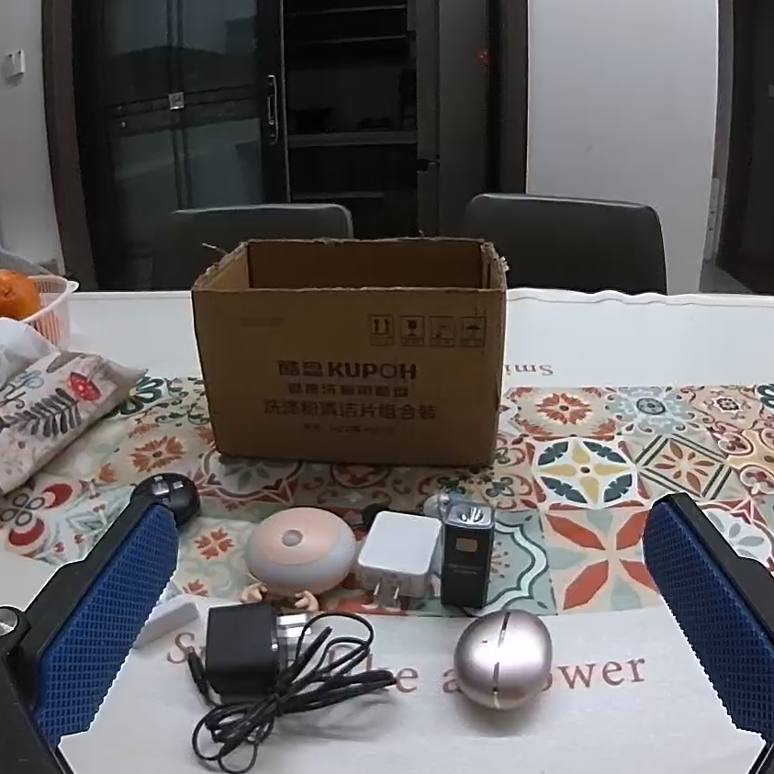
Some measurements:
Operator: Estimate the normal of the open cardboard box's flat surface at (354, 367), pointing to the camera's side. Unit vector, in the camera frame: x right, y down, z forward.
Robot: x=-0.11, y=0.49, z=-0.86
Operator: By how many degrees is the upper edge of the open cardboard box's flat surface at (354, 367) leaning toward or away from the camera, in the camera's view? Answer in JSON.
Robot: {"direction": "toward", "degrees": 28}
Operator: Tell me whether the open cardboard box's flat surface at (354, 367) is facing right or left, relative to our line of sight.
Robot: Left.
